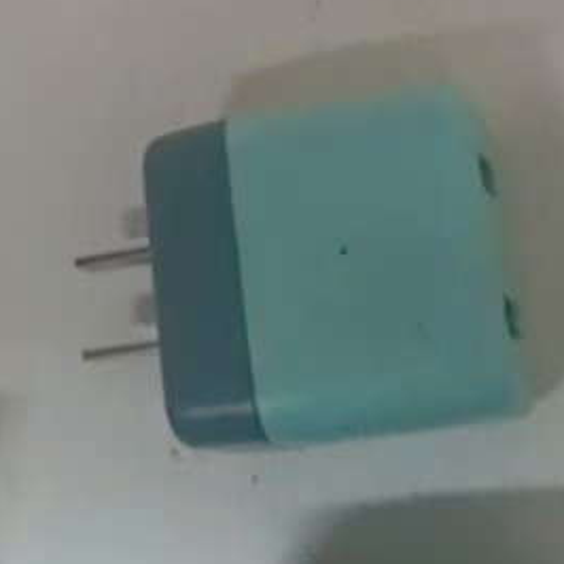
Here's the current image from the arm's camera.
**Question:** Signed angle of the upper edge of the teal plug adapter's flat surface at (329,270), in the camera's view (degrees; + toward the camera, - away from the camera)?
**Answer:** -7

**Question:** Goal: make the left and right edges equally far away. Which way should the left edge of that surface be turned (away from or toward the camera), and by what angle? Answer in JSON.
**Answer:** {"turn": "toward", "degrees": 9}

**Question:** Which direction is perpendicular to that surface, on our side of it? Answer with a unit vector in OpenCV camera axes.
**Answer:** x=-0.19, y=-0.11, z=-0.98

